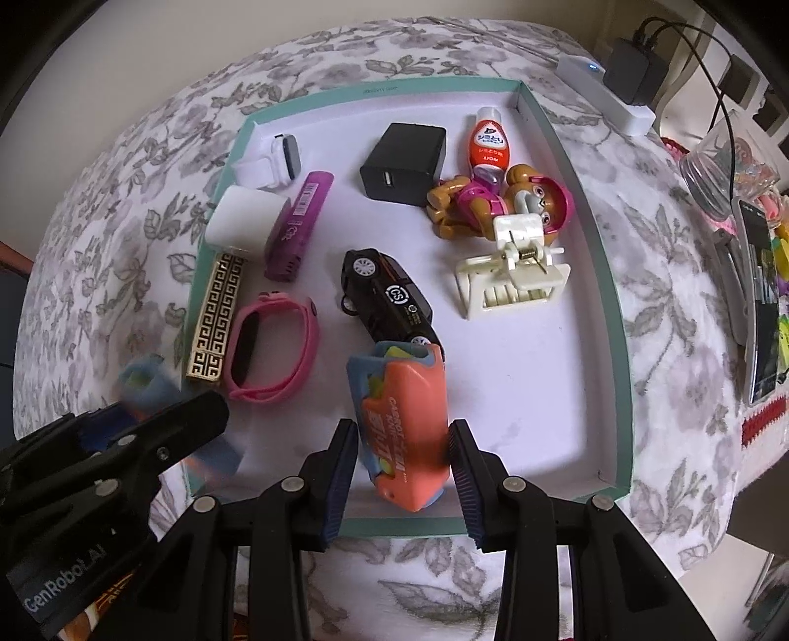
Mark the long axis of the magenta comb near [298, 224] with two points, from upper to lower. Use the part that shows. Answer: [324, 170] and [275, 280]
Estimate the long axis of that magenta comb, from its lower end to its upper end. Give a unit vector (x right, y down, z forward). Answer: (0.26, -0.94, 0.23)
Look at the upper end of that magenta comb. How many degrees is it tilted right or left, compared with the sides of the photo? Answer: 24 degrees right
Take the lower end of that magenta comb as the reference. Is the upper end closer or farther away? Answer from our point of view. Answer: Farther away
